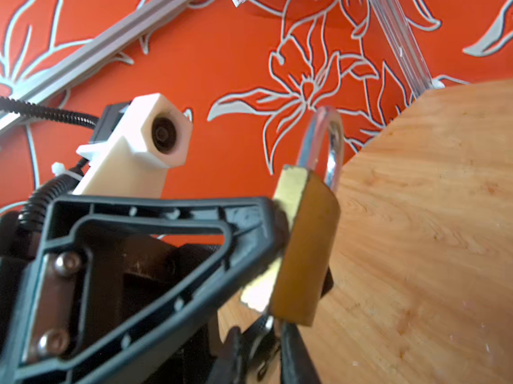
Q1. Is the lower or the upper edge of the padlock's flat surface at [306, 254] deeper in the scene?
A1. lower

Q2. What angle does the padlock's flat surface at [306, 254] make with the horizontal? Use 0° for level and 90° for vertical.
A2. 76°

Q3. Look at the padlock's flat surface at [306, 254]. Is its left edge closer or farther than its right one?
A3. closer

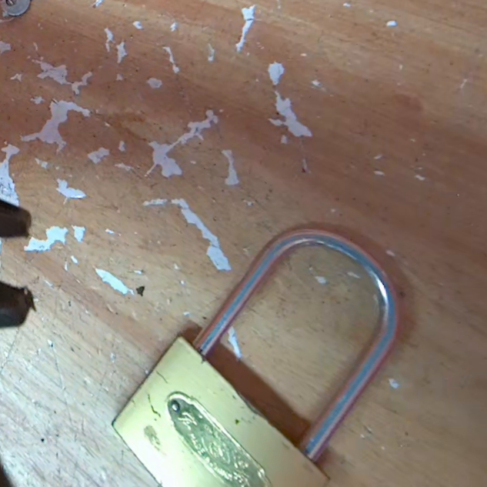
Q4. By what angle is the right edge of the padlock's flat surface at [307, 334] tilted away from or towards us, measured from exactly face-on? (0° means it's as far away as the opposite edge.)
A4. away by 10°

